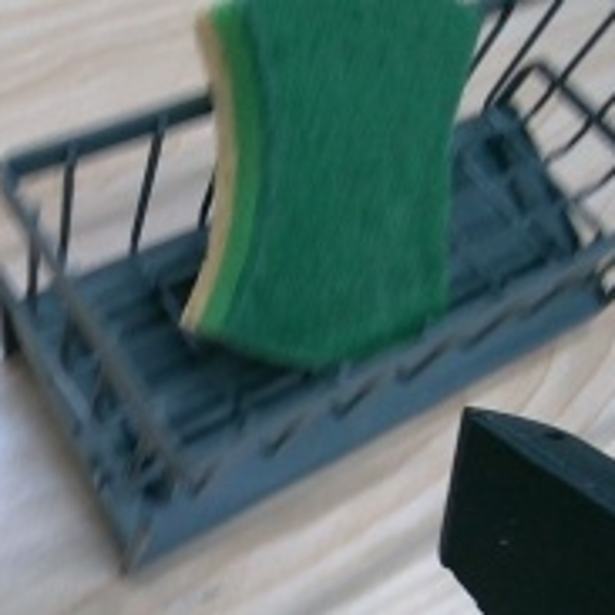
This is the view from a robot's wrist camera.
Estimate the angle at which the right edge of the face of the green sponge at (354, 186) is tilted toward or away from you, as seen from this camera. 39 deg away.
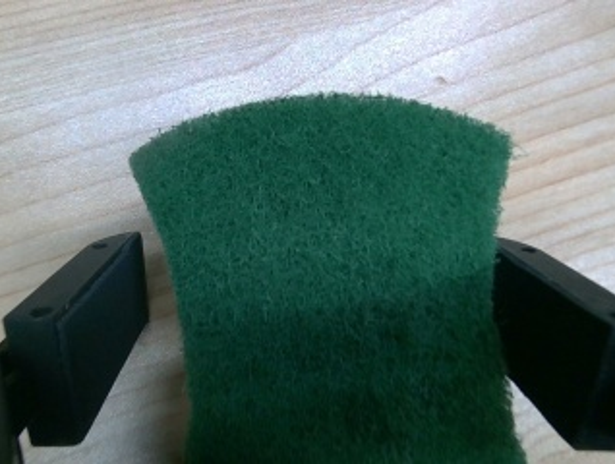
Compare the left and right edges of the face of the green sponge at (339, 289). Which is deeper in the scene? Right.
